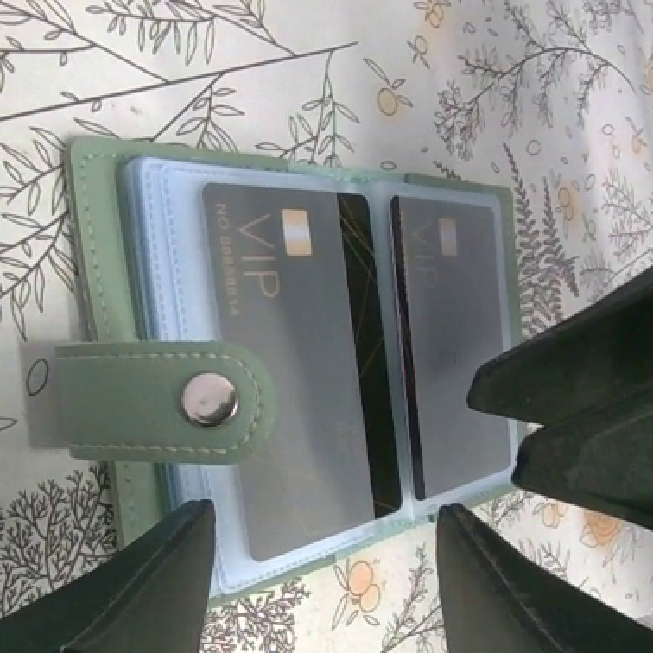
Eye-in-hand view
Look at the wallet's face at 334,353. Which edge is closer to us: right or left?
Left
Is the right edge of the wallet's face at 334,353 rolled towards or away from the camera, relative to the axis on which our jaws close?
Away
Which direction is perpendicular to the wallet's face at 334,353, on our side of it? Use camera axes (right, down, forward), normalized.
(0.69, -0.09, -0.71)
